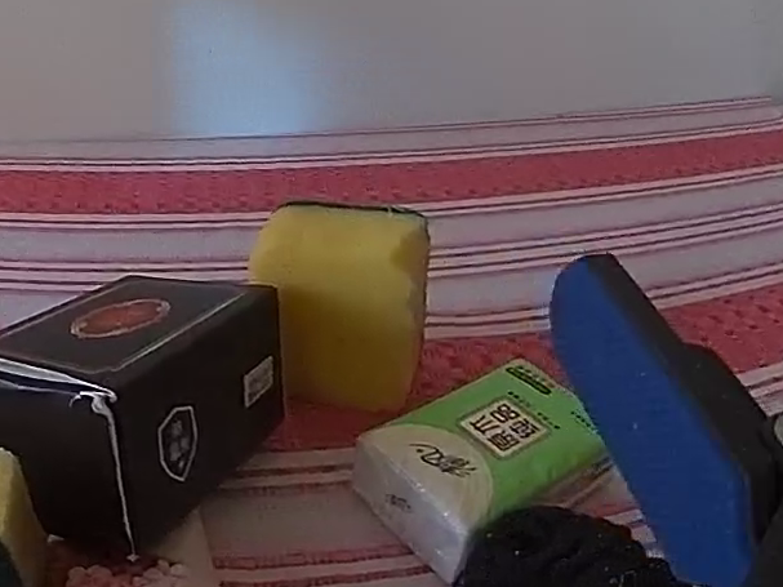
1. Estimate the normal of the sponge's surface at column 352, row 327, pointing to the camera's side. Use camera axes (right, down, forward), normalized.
(0.00, 0.52, -0.85)
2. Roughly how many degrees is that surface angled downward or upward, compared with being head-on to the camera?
Downward by 34°
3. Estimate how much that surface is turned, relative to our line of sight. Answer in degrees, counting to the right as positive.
-3
